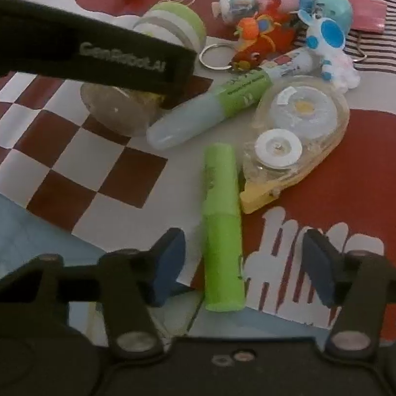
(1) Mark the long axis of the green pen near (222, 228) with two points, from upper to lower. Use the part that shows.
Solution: (221, 143) and (223, 312)
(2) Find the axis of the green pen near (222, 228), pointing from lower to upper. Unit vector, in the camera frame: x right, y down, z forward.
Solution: x=0.02, y=-0.91, z=0.42
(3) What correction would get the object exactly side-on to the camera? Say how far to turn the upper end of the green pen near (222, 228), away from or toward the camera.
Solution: turn it toward the camera by 22 degrees
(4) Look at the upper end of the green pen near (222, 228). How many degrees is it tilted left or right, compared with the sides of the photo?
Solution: left by 1 degree
